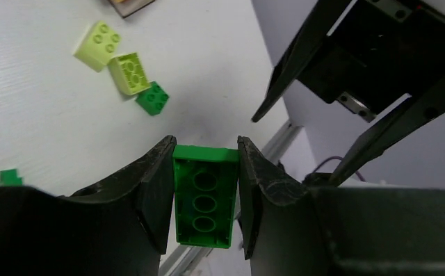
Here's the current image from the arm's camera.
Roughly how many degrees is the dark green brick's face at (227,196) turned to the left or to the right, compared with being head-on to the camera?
2° to the left
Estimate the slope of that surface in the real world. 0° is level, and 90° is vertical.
64°
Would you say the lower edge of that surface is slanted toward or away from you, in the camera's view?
away from me
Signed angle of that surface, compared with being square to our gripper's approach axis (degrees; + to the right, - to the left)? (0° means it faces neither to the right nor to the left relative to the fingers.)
-3
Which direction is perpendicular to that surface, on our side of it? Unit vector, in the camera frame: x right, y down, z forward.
(-0.04, 0.50, -0.86)
